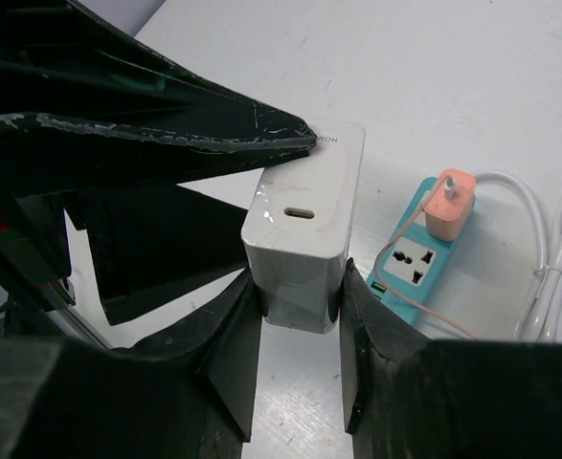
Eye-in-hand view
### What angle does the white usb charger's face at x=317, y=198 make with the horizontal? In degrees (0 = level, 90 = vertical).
19 degrees

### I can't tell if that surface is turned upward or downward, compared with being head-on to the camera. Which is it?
upward

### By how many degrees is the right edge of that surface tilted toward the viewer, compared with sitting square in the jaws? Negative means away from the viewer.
0

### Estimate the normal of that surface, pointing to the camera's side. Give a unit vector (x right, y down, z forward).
x=-0.09, y=-0.57, z=-0.82

